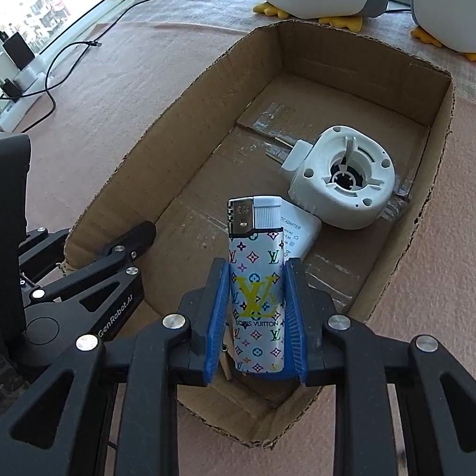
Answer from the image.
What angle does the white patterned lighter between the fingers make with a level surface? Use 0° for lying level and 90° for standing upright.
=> 19°
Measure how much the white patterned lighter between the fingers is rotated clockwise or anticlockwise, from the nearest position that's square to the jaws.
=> anticlockwise by 2°
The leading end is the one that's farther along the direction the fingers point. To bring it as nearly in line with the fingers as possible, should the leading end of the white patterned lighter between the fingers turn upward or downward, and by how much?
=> turn it downward by 66°
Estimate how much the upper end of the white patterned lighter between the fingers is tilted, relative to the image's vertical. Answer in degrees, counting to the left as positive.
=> 2
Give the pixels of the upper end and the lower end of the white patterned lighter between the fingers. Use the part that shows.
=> (253, 196) and (260, 373)
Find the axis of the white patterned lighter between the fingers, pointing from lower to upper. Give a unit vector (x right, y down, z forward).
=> x=-0.03, y=-1.00, z=0.00
